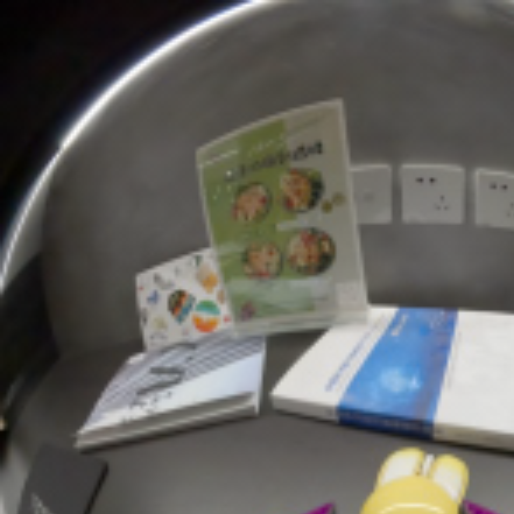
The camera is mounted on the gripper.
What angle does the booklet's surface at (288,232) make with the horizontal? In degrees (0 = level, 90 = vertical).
89 degrees
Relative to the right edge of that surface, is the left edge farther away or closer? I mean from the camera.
Farther away
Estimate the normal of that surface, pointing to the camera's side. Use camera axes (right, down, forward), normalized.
(-0.44, 0.20, -0.87)
